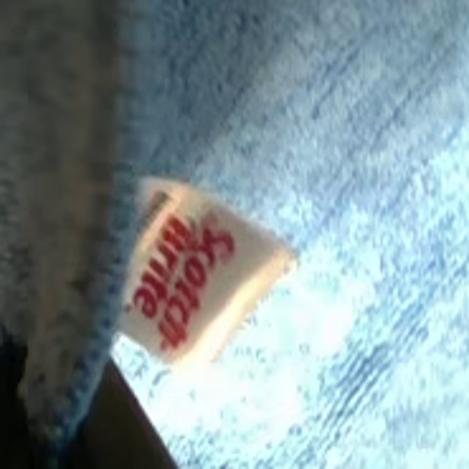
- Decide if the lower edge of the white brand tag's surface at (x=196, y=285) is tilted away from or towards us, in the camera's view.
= Away from us.
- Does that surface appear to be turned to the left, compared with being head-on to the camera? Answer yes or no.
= No.
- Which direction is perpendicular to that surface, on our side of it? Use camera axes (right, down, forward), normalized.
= [0.56, 0.50, -0.66]
